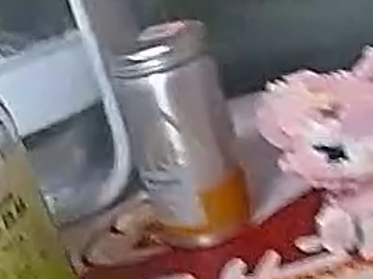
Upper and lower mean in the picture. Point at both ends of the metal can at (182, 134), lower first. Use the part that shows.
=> (209, 245) and (157, 24)
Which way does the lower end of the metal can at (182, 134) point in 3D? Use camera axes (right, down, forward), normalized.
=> x=0.23, y=0.93, z=0.29
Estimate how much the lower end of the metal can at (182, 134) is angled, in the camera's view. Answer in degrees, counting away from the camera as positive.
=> 17
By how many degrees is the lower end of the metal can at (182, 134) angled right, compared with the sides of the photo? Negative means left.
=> 13
